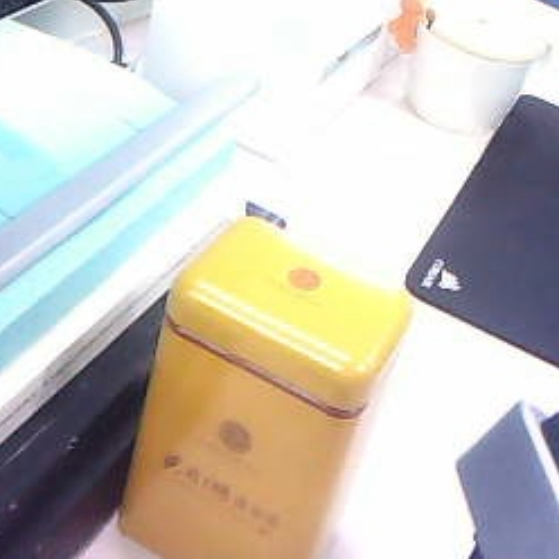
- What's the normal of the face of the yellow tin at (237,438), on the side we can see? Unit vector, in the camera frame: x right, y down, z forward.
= (-0.44, 0.51, -0.75)
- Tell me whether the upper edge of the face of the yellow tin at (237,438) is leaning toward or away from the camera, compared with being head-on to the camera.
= toward
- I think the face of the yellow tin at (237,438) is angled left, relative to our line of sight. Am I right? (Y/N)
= Y
